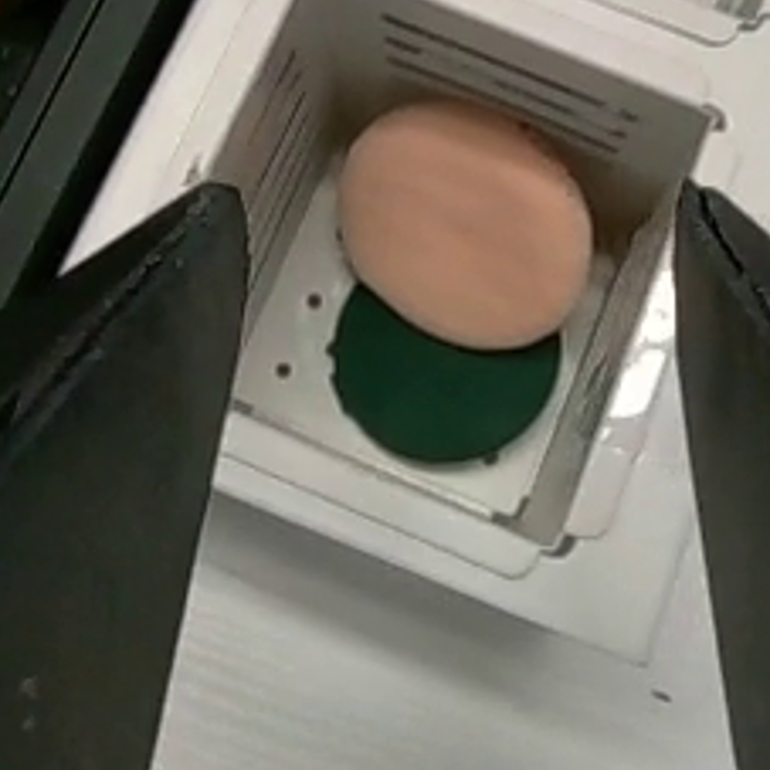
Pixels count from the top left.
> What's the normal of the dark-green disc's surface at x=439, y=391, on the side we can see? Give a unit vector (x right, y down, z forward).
(-0.12, -0.05, -0.99)
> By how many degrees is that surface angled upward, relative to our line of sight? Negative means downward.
2
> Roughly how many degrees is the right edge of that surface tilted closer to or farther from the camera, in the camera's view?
closer to the camera by 5 degrees
